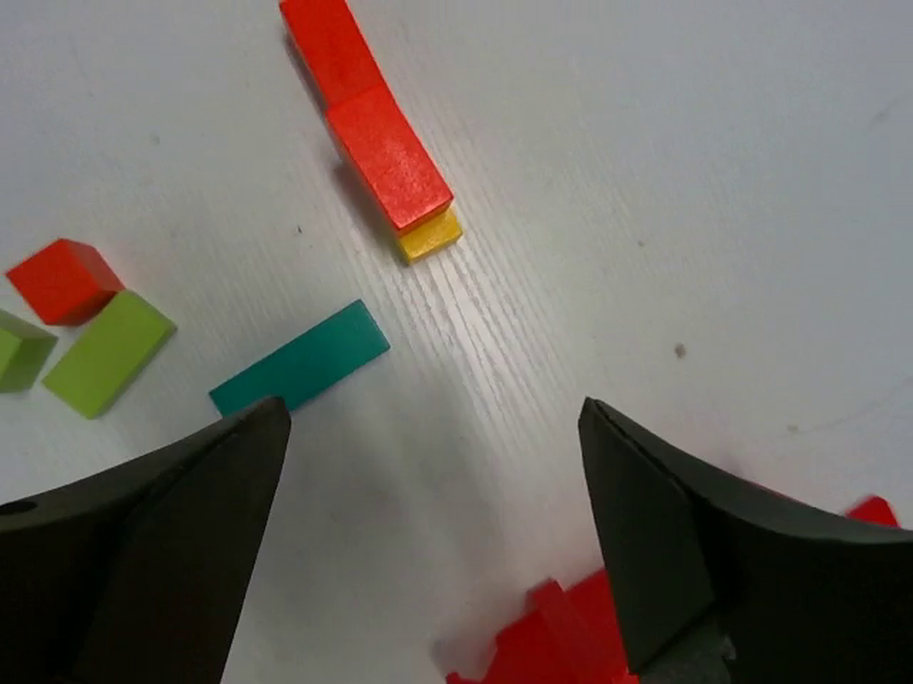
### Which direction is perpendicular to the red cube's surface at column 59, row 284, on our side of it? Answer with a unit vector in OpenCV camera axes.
[0.14, 0.01, -0.99]

